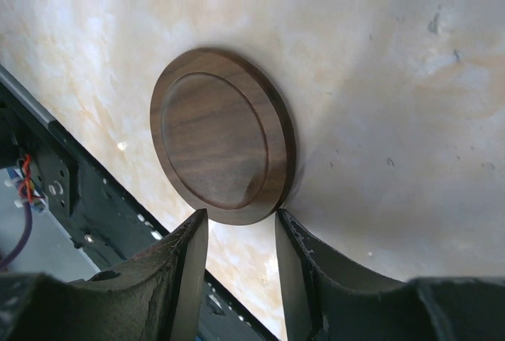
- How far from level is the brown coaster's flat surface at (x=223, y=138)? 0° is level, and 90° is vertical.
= 1°.
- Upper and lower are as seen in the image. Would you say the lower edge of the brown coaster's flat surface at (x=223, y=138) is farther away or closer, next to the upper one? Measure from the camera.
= Farther away.
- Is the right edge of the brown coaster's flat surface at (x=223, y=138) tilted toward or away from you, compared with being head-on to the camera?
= Toward me.
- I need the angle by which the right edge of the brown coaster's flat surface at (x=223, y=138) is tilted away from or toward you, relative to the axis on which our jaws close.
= Toward me by 34°.
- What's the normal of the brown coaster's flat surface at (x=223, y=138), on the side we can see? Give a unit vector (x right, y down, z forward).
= x=-0.55, y=0.33, z=-0.77
